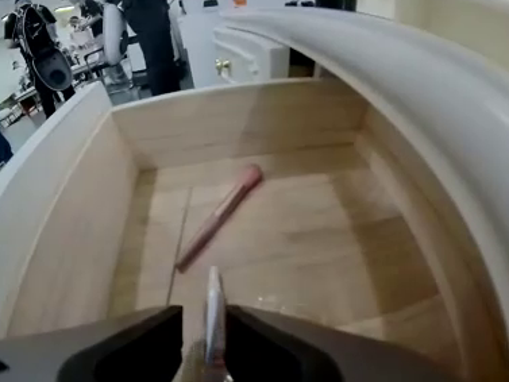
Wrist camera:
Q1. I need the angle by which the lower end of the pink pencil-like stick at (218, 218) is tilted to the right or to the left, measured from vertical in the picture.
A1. left by 39 deg

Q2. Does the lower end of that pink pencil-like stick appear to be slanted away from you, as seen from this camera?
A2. no

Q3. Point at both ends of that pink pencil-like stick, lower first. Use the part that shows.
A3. (176, 270) and (259, 167)

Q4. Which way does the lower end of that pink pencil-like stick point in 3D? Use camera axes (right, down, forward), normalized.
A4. (-0.50, 0.68, -0.53)

